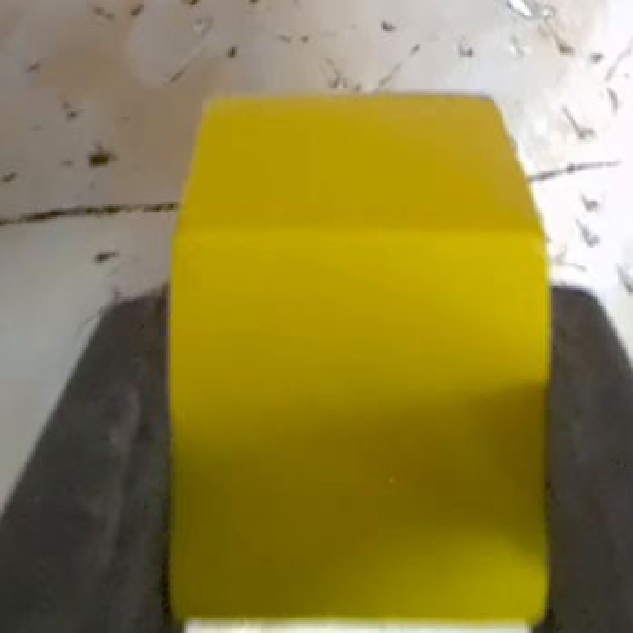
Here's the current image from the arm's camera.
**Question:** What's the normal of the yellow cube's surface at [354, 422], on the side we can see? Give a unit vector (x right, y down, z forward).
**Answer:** (0.01, 0.43, -0.90)

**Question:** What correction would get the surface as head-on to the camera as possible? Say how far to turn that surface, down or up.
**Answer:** turn it up by 29 degrees

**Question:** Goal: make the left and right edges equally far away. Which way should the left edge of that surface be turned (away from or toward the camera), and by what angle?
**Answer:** turn it away from the camera by 2 degrees

